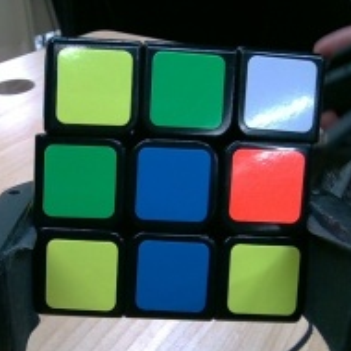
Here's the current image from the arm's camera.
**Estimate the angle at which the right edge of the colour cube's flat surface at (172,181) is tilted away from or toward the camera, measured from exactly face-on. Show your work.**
Normal (right, down, forward): x=0.10, y=-0.01, z=-0.99
Result: 6° away

